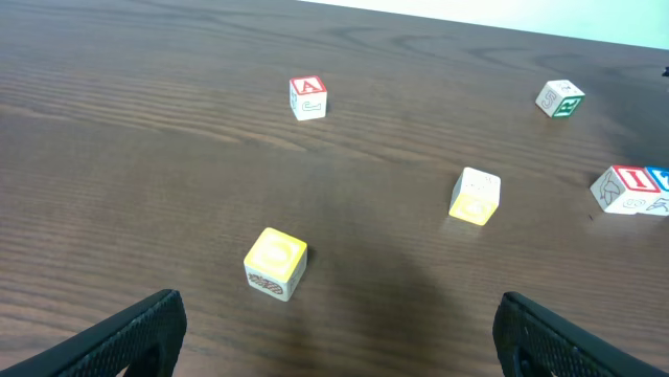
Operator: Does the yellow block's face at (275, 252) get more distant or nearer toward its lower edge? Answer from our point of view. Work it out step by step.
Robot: Normal (right, down, forward): (0.04, -0.63, -0.78)
Result: Nearer.
